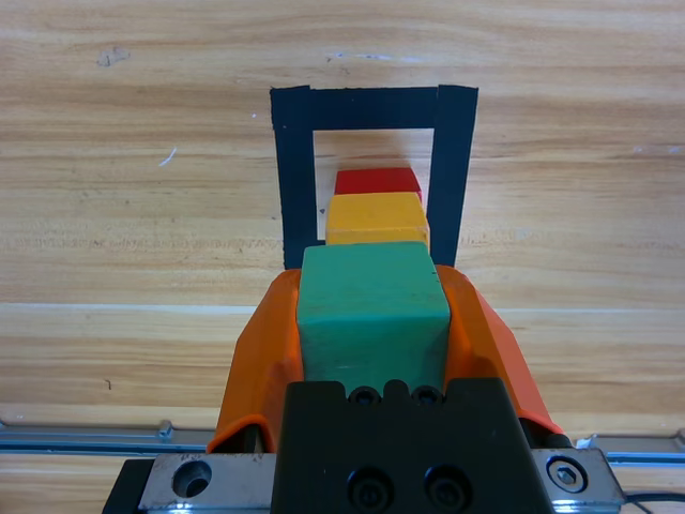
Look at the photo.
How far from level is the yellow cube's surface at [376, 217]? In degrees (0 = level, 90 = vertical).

87 deg

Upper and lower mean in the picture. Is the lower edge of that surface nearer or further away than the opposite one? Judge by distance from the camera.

nearer

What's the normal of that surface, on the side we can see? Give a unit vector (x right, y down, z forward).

x=-0.01, y=-0.86, z=-0.50

